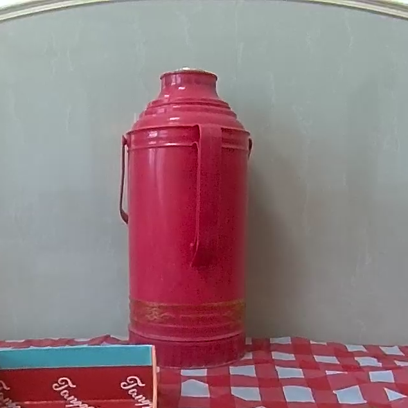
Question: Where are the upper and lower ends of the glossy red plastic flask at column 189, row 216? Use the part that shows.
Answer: column 188, row 68 and column 189, row 367

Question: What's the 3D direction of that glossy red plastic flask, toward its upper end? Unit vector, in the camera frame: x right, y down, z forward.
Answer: (0.00, -1.00, -0.01)

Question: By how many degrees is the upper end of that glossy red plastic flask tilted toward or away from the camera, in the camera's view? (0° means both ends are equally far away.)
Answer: 2 degrees toward

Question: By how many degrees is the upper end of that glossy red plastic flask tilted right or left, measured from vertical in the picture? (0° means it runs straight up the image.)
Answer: 0 degrees

